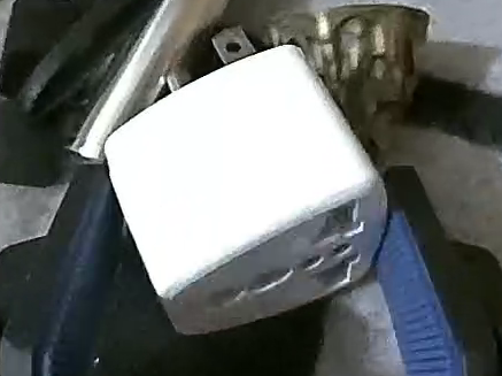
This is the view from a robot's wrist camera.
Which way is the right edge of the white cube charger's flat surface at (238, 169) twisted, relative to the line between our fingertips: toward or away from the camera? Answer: toward
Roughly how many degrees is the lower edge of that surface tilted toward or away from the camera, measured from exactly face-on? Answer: 26° toward
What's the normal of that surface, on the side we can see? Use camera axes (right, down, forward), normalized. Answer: (-0.16, -0.40, -0.90)
